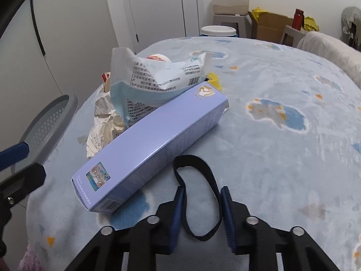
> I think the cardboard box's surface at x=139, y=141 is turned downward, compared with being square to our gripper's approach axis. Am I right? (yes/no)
No.
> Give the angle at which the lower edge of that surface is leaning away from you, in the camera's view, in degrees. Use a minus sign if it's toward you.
-29
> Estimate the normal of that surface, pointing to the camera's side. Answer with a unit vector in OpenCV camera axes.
[0.02, -0.51, -0.86]
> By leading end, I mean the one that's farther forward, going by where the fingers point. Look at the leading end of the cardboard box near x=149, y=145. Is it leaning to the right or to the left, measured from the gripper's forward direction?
Right.
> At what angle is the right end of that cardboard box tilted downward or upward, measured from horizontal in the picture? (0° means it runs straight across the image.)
Up by 39 degrees.
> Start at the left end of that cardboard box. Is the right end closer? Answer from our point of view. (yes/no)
No.
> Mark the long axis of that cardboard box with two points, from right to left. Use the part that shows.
x=223, y=92 and x=83, y=204
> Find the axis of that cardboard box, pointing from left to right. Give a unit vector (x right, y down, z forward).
[0.74, -0.58, 0.34]
